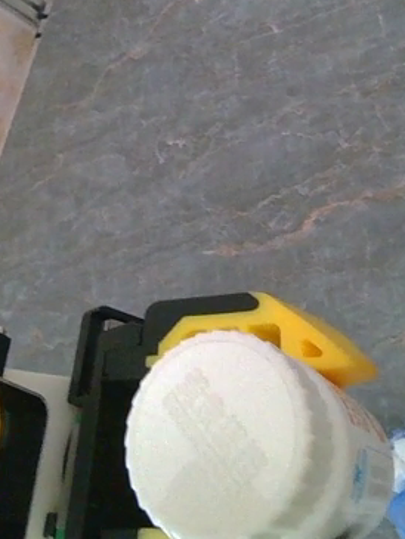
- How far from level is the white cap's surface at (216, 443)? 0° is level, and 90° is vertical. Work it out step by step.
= Normal (right, down, forward): x=-0.41, y=-0.31, z=-0.86
Up: x=-0.58, y=-0.20, z=-0.79
Result: 13°.
